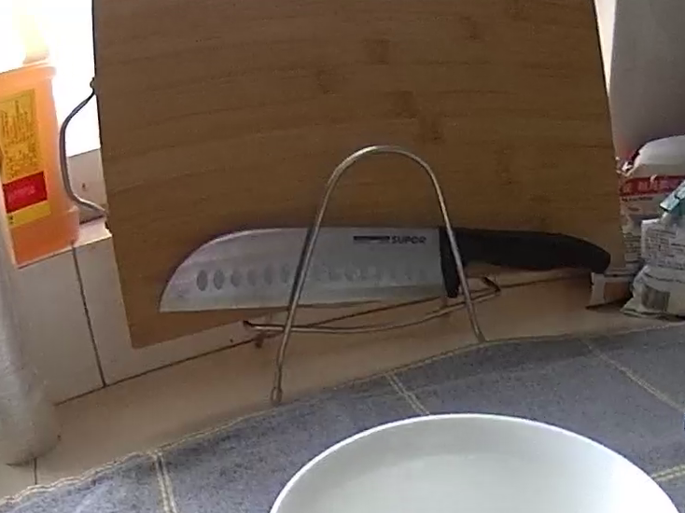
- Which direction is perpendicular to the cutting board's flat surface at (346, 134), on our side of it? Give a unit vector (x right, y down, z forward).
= x=0.30, y=-0.09, z=-0.95
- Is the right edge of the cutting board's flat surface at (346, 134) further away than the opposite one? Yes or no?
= Yes.
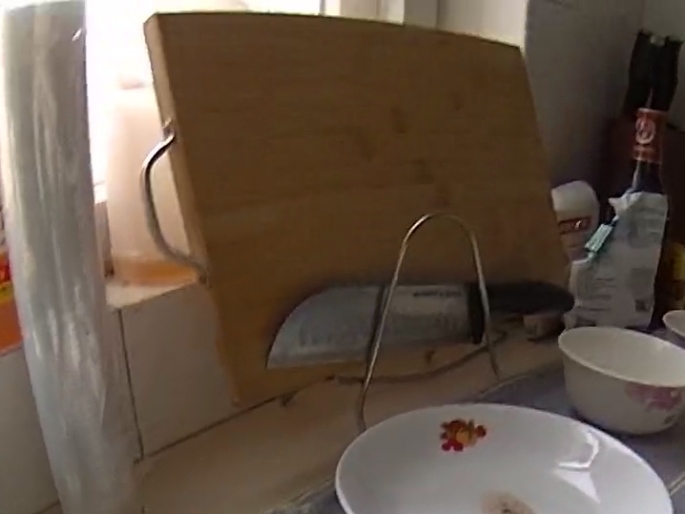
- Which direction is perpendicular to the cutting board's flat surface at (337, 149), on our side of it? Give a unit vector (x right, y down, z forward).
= x=0.65, y=-0.16, z=-0.74
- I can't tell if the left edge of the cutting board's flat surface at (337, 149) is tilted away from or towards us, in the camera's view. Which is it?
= Towards us.
